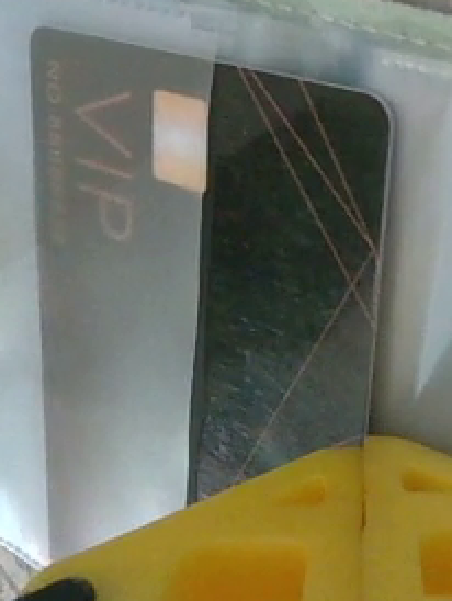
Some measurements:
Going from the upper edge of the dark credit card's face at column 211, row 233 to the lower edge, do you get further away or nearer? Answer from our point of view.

further away

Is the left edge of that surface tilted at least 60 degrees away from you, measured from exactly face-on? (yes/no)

no

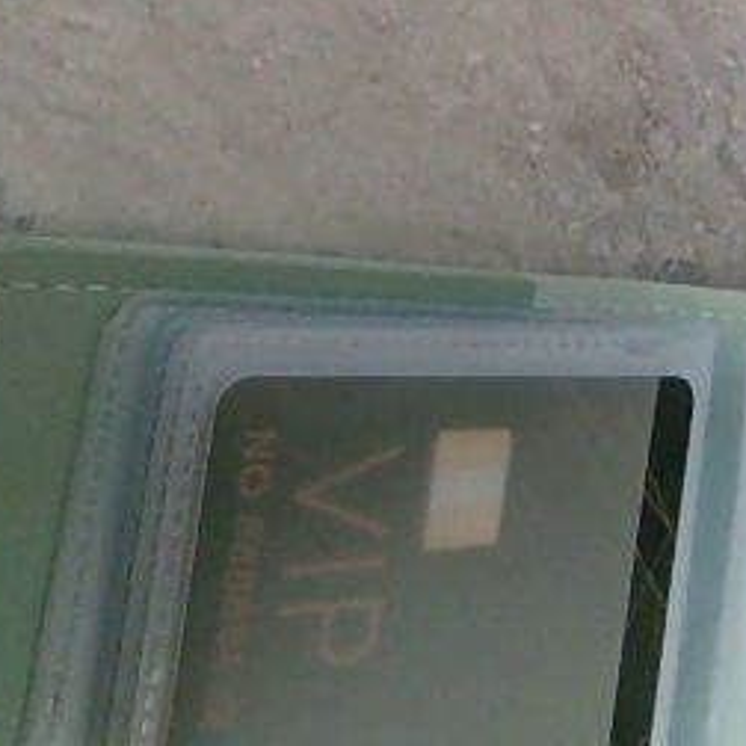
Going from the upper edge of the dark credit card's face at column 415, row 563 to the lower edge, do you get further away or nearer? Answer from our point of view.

further away

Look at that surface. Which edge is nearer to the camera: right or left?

left

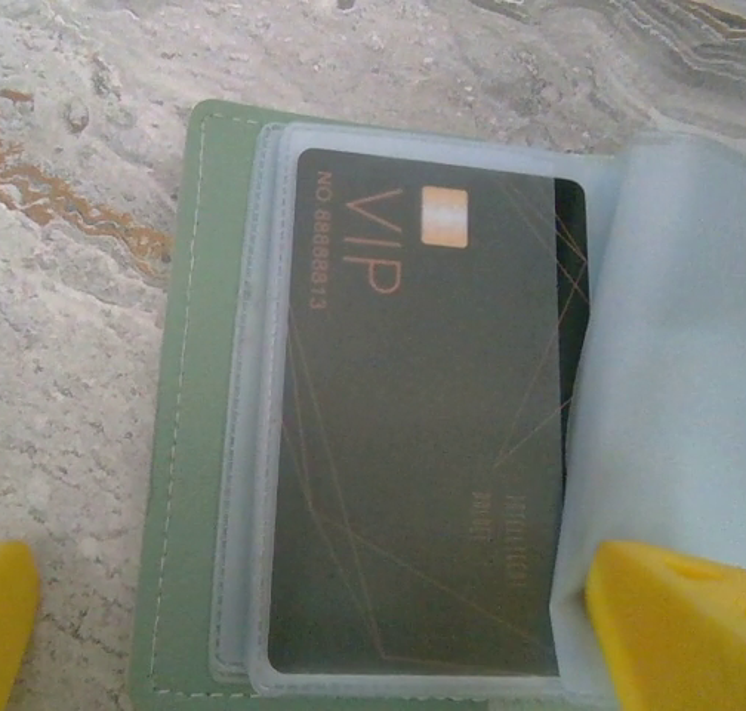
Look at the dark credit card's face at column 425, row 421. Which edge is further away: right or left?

right

